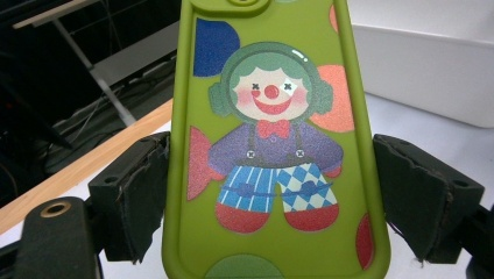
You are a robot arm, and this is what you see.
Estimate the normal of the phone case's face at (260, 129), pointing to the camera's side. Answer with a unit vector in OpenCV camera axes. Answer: x=0.01, y=-0.29, z=-0.96
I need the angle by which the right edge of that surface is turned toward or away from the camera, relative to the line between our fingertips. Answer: 1 degree away
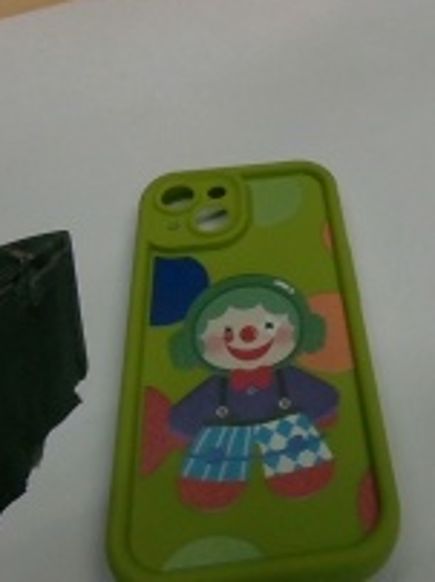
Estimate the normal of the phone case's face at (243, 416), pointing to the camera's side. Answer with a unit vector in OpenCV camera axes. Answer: x=-0.16, y=-0.59, z=-0.79
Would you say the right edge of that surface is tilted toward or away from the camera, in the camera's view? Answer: Toward
